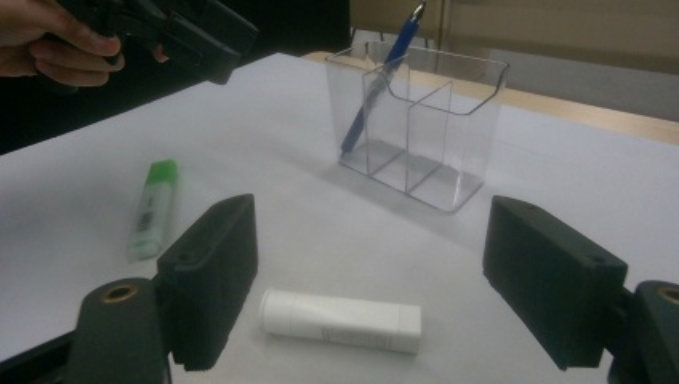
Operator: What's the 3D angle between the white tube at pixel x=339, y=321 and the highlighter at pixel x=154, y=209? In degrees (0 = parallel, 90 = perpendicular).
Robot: 65 deg
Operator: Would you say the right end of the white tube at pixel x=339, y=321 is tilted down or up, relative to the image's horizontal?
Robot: down
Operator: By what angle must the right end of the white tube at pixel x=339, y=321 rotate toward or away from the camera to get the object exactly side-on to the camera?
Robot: turn it 7 deg away from the camera
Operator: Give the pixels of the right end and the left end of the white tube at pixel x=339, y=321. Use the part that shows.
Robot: x=420, y=332 and x=260, y=309
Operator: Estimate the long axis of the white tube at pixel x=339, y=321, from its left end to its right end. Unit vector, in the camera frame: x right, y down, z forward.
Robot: x=0.98, y=0.09, z=-0.16
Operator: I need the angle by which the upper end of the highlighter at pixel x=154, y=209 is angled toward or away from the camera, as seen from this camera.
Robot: 51 deg away from the camera
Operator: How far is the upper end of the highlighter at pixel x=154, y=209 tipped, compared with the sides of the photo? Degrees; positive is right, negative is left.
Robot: 14
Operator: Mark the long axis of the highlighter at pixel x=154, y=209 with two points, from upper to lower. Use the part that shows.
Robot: x=166, y=159 and x=141, y=261
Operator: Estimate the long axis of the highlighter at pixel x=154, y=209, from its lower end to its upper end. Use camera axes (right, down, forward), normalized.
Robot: x=-0.25, y=-0.59, z=0.77
